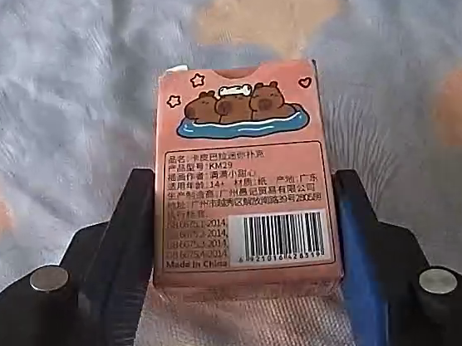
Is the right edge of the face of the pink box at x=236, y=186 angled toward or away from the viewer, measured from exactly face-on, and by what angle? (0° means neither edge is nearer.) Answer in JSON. {"direction": "toward", "degrees": 7}
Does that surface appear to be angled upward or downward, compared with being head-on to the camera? Up.
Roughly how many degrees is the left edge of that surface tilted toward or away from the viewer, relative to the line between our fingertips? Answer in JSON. {"direction": "away", "degrees": 7}
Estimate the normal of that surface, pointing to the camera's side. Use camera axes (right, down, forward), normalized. (-0.12, -0.37, -0.92)
